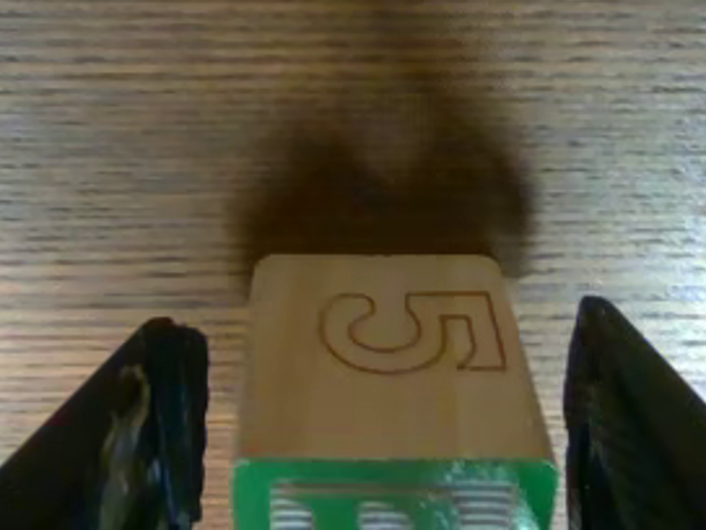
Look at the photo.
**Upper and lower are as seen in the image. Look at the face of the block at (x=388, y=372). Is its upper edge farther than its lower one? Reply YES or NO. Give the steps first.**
Normal (right, down, forward): (0.01, -0.75, -0.66)
Result: YES

